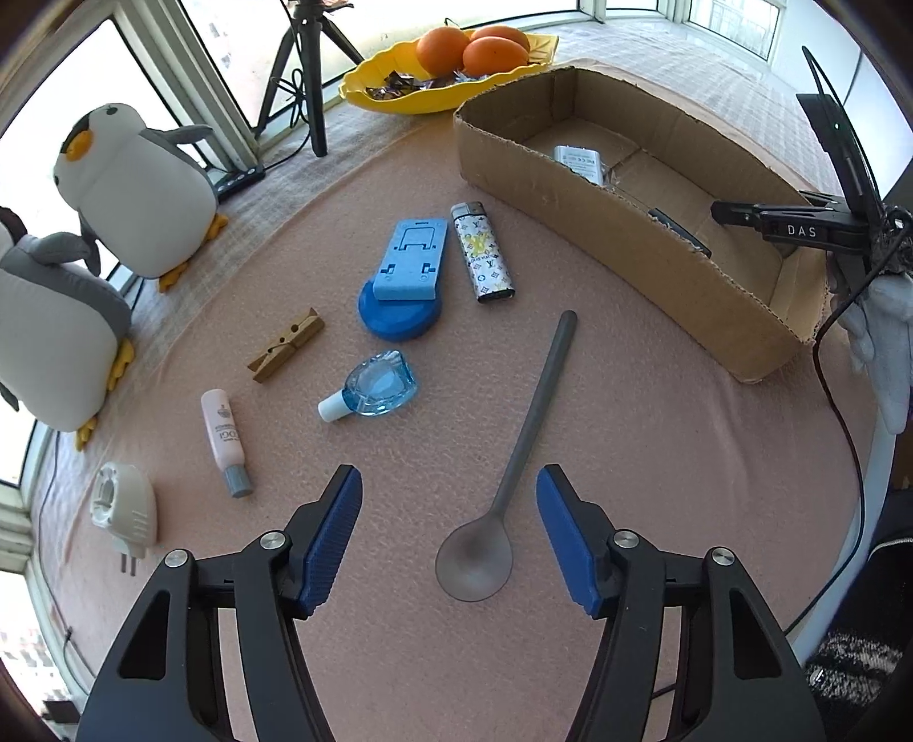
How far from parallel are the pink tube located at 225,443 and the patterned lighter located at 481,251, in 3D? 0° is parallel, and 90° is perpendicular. 16°
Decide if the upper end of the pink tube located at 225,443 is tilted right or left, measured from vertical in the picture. left
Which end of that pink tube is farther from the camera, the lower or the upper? upper
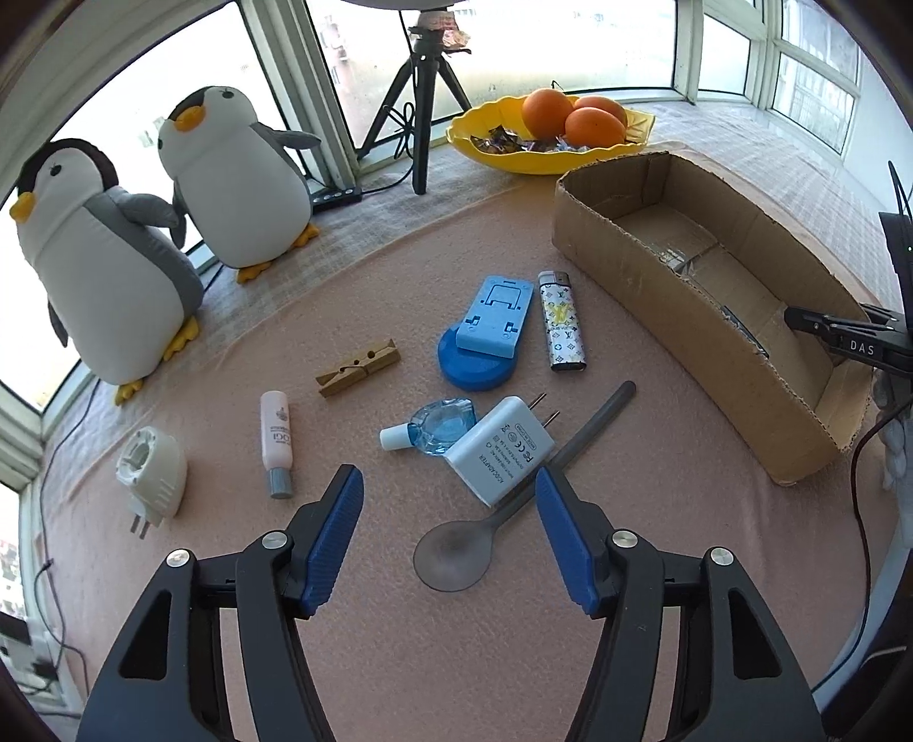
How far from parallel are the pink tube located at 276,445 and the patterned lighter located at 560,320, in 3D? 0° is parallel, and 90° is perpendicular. 18°
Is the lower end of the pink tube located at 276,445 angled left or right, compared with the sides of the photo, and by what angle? 4° right
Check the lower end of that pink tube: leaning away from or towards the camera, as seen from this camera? towards
